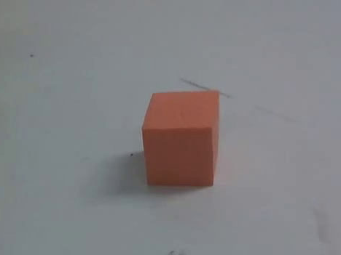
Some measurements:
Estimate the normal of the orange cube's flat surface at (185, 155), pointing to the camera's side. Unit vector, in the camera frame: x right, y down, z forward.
x=-0.12, y=0.55, z=-0.82

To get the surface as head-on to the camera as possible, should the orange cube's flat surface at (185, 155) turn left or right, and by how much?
turn it 7 degrees right

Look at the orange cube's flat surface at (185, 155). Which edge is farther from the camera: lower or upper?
the lower edge

